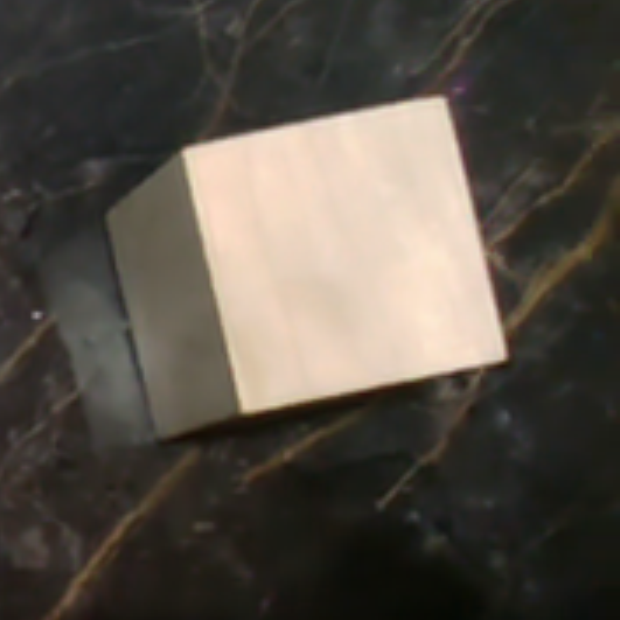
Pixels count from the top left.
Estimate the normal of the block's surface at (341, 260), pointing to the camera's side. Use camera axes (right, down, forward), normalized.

x=0.39, y=-0.15, z=-0.91

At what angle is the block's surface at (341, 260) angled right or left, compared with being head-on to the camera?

right by 24 deg

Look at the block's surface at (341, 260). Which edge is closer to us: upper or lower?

the lower edge

